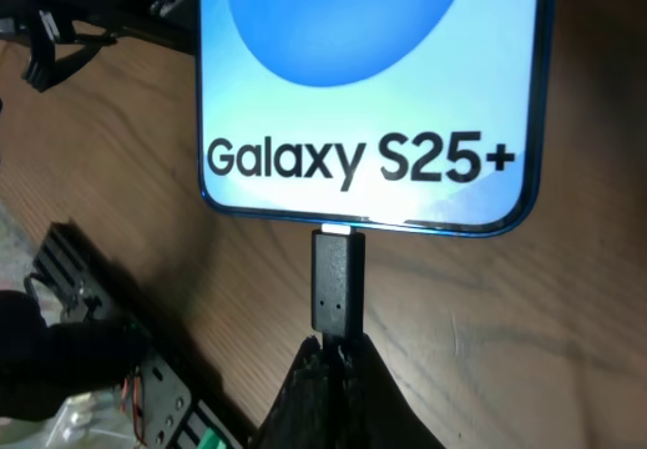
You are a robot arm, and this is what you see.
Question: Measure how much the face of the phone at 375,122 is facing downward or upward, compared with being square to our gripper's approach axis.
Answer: 17 degrees upward

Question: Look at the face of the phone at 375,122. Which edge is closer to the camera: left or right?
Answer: The right edge

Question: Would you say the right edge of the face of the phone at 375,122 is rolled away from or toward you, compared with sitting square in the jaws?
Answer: Toward me

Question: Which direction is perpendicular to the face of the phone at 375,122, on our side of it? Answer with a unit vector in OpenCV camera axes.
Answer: x=-0.38, y=0.13, z=-0.91

